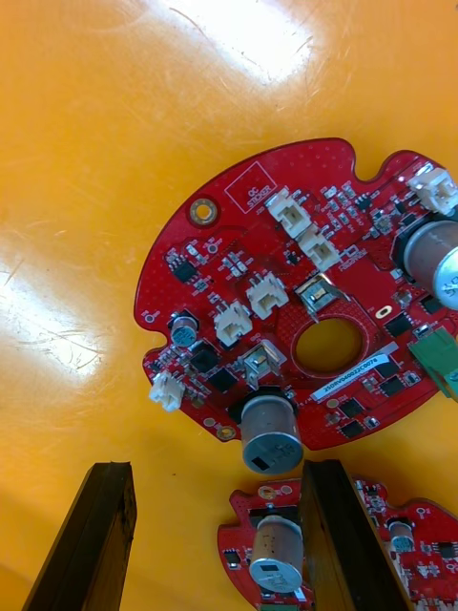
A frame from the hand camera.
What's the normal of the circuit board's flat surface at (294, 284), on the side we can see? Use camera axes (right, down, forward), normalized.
x=0.03, y=0.48, z=-0.88

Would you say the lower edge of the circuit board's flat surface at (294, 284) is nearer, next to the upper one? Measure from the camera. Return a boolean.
False

